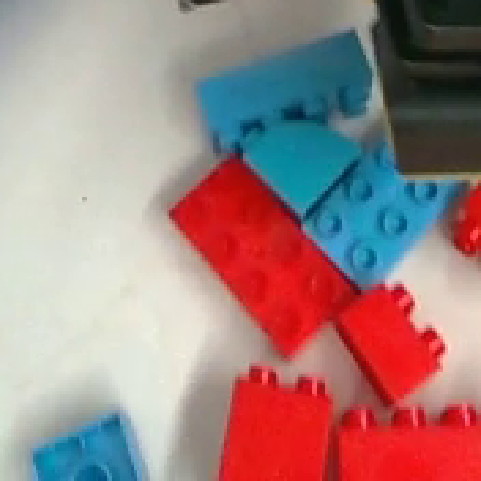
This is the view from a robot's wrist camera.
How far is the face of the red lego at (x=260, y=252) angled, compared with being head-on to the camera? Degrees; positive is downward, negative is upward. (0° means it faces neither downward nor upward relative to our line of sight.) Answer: -11
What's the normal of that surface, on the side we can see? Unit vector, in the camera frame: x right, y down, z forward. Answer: x=-0.05, y=-0.20, z=-0.98
